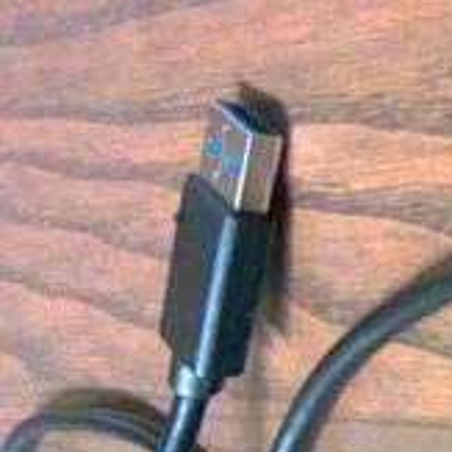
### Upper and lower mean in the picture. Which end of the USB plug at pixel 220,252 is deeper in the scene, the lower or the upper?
Lower.

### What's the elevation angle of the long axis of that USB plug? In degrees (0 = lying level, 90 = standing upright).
7°.

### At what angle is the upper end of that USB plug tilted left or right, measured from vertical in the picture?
8° right.

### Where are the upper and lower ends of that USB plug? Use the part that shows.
241,106 and 201,396

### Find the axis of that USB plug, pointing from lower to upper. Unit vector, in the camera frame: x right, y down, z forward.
(0.15, -0.90, -0.41)

